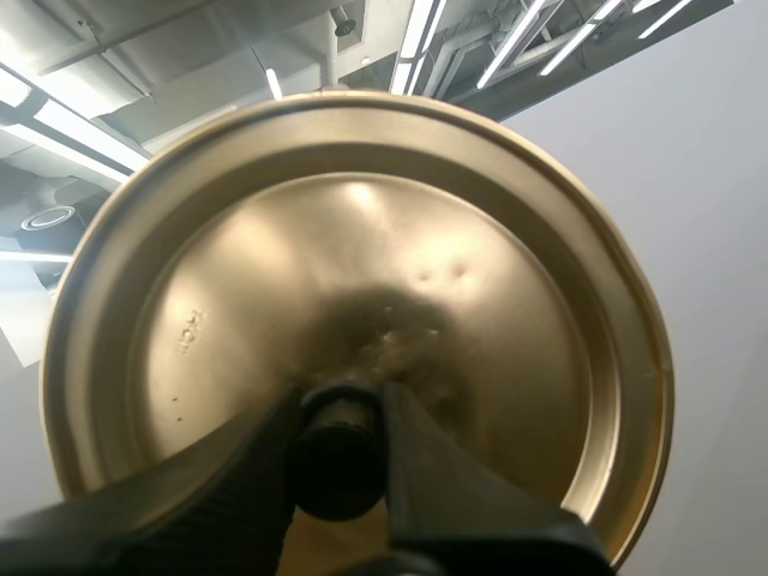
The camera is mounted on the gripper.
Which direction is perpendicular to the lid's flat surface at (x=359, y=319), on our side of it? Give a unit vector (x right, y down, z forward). (-0.03, 0.03, -1.00)
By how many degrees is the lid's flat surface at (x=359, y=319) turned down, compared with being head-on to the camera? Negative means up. 6
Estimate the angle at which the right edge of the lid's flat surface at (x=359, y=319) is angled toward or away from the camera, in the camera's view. 5 degrees toward.
